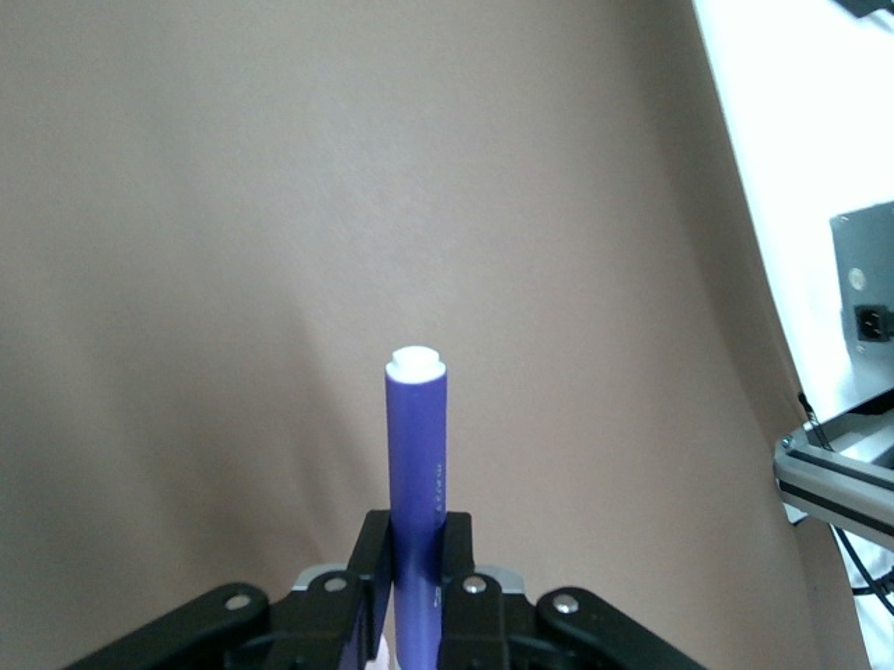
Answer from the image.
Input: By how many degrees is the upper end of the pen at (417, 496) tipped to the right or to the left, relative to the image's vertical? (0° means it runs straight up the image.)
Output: 0 deg
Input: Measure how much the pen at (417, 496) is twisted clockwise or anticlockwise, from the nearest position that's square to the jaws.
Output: Clockwise by 2 deg
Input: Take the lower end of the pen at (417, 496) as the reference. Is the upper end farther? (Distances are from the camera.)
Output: No
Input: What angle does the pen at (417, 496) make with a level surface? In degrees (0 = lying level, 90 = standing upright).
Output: 10 deg
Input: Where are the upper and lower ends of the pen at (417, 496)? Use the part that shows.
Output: (416, 346) and (418, 669)
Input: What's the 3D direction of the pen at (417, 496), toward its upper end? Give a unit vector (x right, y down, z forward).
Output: (0.01, -0.97, -0.25)
